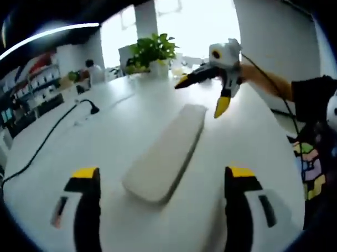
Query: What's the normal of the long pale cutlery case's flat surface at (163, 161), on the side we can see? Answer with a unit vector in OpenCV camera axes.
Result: x=-0.03, y=-0.83, z=-0.55
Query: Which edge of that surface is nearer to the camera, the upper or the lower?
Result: lower
